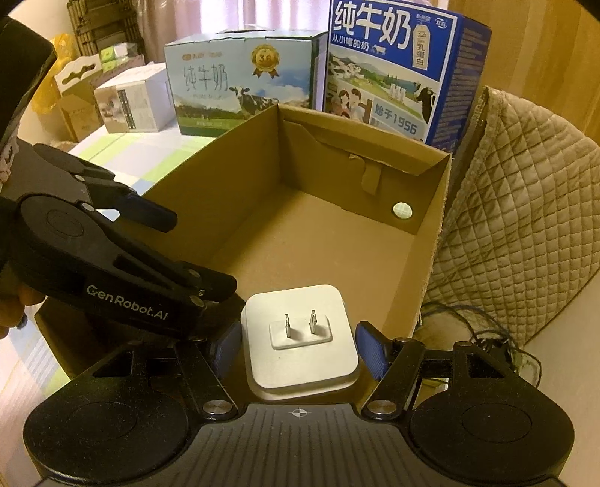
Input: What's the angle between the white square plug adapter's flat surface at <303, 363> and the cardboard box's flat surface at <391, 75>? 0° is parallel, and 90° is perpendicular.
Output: 90 deg
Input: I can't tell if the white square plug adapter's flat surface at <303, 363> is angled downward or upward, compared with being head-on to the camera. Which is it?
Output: Upward
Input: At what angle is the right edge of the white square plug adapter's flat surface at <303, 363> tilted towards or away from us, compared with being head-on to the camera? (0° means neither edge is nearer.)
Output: Away from us by 2 deg
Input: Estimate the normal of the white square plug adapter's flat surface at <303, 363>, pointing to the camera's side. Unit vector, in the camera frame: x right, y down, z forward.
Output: (0.02, -0.66, -0.75)
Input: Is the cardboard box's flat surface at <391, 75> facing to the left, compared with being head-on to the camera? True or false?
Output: True
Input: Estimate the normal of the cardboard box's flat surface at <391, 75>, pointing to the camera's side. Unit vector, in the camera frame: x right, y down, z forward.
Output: (-0.83, 0.40, -0.38)
